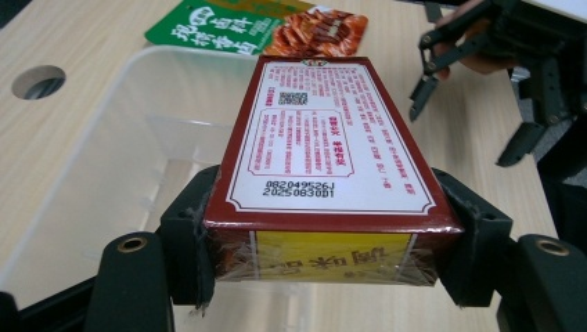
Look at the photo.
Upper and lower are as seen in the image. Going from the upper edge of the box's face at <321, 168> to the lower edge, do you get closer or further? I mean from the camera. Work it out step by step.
Normal (right, down, forward): (0.01, -0.75, -0.66)
Result: Closer
